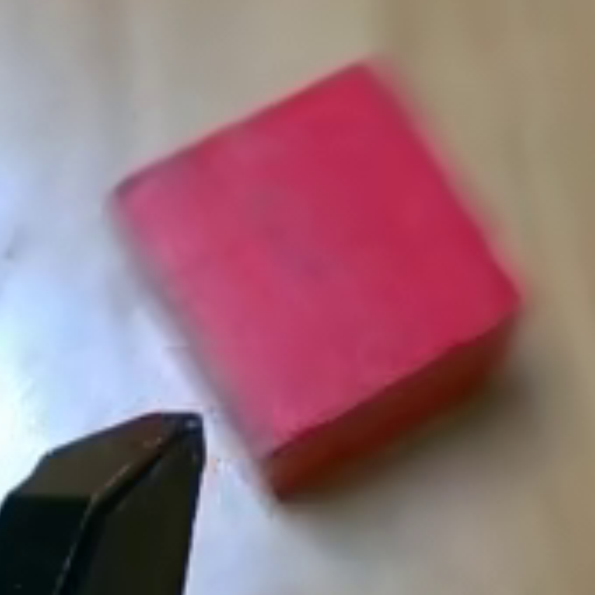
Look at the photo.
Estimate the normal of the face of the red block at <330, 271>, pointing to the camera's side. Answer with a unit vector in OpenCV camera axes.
[-0.02, -0.33, -0.94]

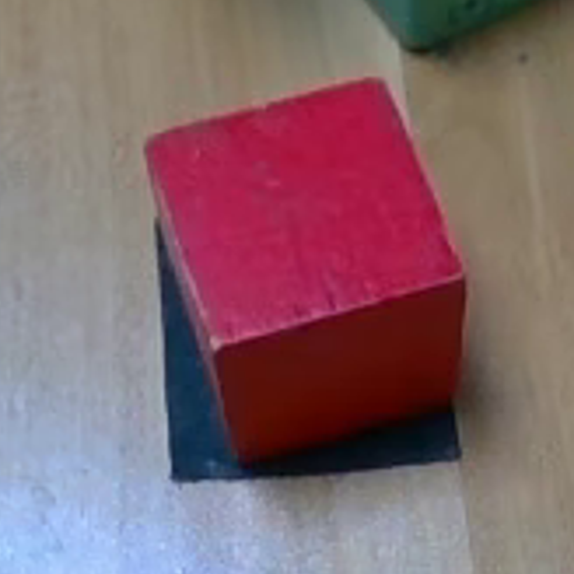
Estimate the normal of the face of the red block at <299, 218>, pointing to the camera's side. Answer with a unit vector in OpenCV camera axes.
[-0.07, -0.57, -0.82]

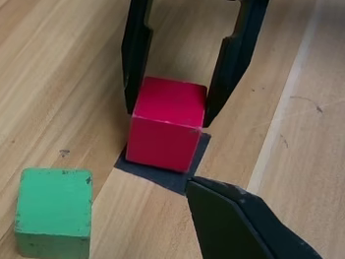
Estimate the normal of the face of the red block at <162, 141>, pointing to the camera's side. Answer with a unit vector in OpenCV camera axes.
[-0.11, 0.66, -0.74]

